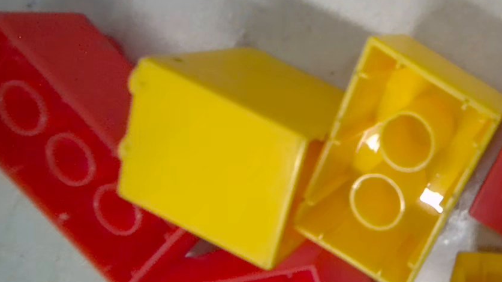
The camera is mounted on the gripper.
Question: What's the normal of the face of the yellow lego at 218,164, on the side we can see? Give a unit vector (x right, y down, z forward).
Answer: [-0.62, 0.24, -0.75]

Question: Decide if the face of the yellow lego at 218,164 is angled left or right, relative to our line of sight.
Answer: left

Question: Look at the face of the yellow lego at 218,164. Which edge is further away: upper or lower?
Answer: the lower edge

